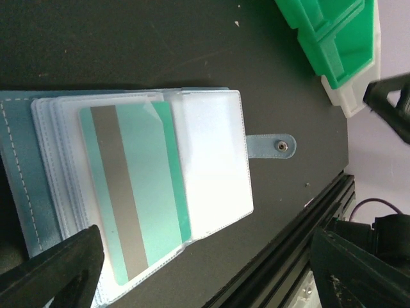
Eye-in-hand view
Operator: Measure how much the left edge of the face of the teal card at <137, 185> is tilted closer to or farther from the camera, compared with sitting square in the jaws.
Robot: closer to the camera by 51°
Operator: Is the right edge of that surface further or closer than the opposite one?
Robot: further
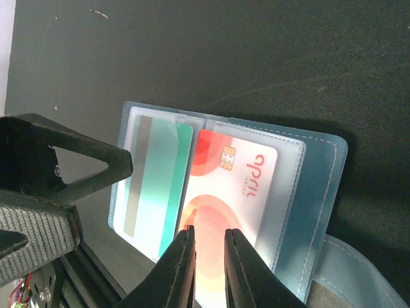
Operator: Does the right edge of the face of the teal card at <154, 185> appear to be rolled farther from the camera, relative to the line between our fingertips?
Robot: no
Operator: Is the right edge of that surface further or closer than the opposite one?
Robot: closer
